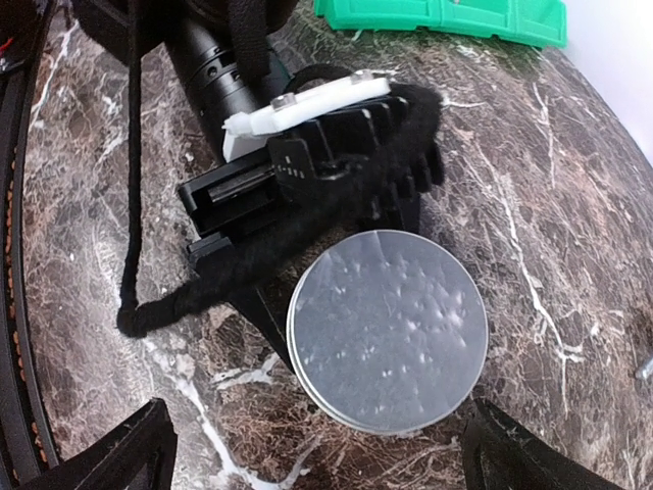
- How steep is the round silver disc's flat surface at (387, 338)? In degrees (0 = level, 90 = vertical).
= 4°
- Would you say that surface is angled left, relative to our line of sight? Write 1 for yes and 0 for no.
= 0
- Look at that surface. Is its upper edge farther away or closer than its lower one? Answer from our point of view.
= farther away
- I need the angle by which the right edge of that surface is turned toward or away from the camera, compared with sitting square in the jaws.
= away from the camera by 5°
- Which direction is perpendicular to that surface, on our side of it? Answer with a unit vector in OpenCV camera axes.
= (0.10, -0.42, -0.90)
